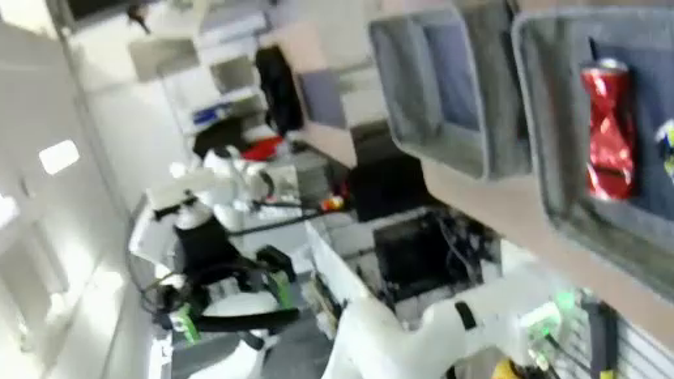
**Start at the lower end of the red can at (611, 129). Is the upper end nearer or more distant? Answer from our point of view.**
nearer

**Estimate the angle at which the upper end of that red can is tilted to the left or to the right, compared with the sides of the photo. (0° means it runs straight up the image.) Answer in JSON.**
{"direction": "left", "degrees": 2}

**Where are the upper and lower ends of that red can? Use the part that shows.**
(606, 58) and (610, 200)

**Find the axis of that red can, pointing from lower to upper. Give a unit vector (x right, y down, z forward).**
(-0.19, -0.92, -0.33)

